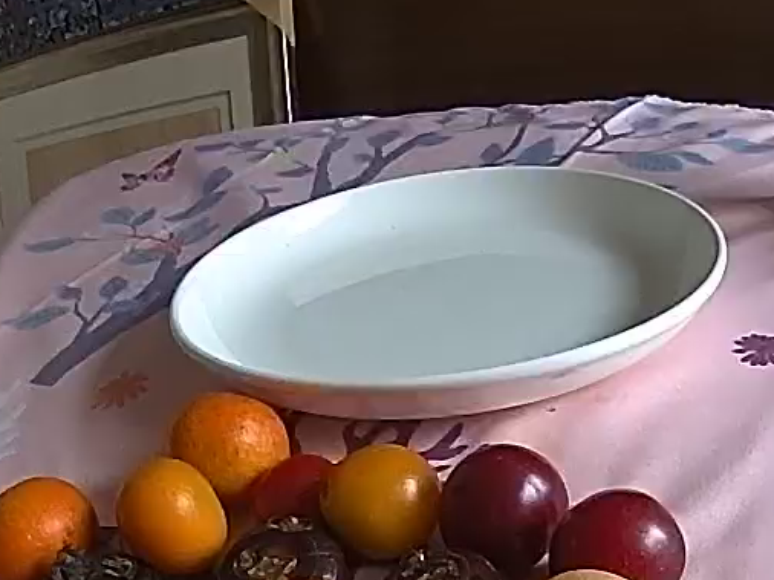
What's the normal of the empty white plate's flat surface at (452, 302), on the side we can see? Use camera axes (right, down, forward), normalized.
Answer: (-0.17, -0.89, -0.42)
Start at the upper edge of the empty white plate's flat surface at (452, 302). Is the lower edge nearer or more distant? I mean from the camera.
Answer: nearer
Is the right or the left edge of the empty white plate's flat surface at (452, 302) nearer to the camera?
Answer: right
